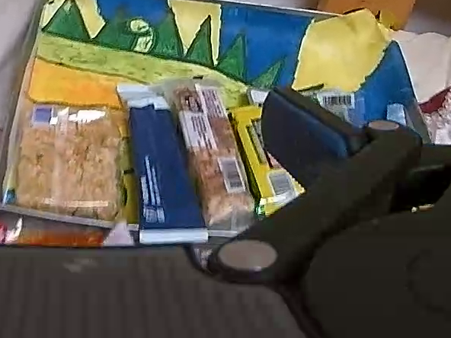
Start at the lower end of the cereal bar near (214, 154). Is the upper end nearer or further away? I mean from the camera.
further away

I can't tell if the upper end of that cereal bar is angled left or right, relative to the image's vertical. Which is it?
left

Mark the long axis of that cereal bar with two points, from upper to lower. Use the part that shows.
(194, 76) and (233, 232)

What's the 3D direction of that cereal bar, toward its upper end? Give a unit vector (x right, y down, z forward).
[-0.23, -0.83, 0.51]

